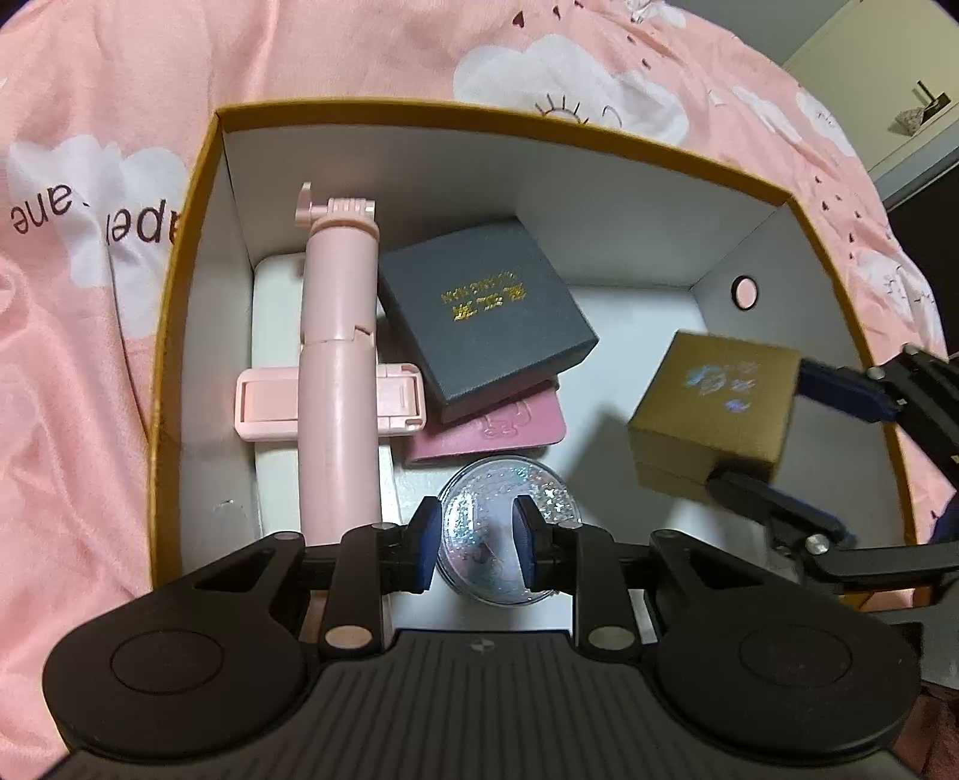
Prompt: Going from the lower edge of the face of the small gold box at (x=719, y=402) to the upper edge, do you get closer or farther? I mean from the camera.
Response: farther

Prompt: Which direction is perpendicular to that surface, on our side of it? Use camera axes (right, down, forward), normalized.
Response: x=-0.47, y=-0.65, z=-0.59

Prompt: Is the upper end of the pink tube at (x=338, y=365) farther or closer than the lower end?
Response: farther

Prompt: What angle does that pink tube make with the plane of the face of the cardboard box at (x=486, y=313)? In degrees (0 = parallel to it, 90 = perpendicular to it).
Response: 6 degrees

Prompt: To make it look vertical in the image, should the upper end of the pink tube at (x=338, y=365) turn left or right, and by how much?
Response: turn it 3 degrees left

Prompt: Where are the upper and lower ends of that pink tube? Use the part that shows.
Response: (x=354, y=187) and (x=337, y=544)

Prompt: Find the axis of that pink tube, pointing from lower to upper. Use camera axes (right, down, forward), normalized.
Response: x=-0.04, y=-0.97, z=0.24

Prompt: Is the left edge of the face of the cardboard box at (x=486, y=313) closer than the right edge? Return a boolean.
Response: true

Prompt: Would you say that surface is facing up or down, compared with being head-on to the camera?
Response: up

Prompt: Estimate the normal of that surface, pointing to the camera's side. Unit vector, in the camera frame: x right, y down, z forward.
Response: x=0.19, y=-0.33, z=-0.92

